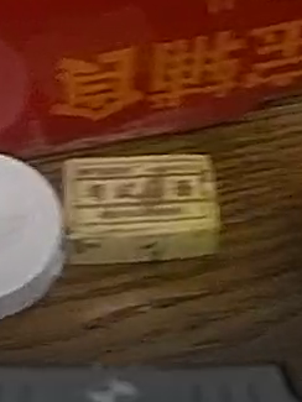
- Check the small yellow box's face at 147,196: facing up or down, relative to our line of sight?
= Up
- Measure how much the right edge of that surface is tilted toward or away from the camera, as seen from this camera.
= 0°
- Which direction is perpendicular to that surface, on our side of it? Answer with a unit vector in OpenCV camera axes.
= [0.00, -0.60, -0.80]
